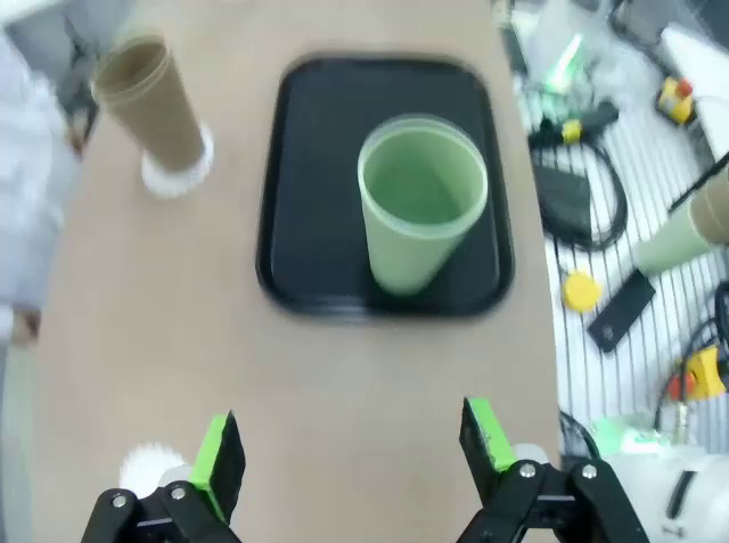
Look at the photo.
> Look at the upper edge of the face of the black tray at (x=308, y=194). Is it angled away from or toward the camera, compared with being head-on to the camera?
away from the camera
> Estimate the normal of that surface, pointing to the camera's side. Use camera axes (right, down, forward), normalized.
[0.03, -0.30, -0.95]
